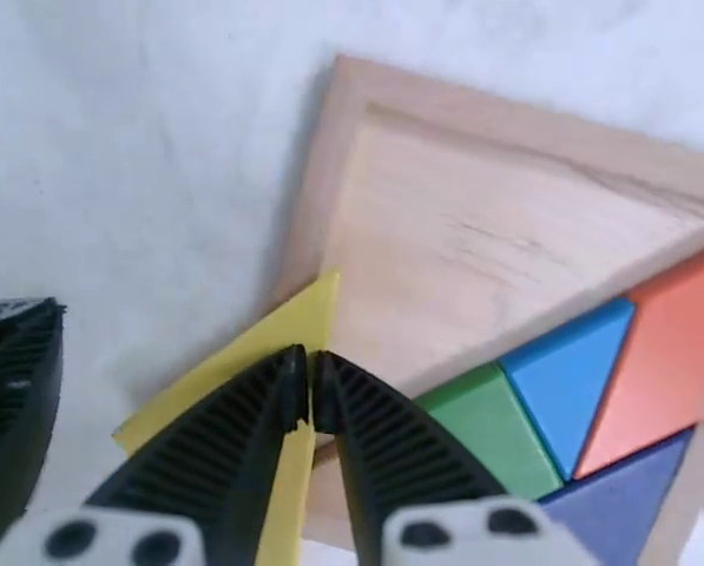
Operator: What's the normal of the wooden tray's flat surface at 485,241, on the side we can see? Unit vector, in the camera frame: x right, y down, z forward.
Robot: [0.01, 0.17, -0.99]
